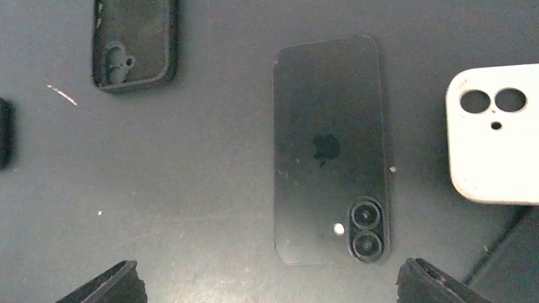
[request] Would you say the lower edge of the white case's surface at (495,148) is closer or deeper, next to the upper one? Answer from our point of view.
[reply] closer
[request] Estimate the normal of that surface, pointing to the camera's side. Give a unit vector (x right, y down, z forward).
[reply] x=-0.20, y=-0.31, z=-0.93
